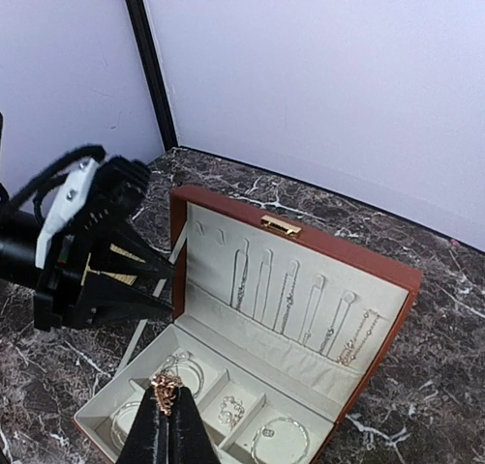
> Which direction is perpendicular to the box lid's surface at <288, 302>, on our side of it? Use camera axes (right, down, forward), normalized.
(-0.55, 0.35, -0.76)
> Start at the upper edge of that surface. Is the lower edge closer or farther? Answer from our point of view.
Farther.
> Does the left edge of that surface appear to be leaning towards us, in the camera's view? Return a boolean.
False
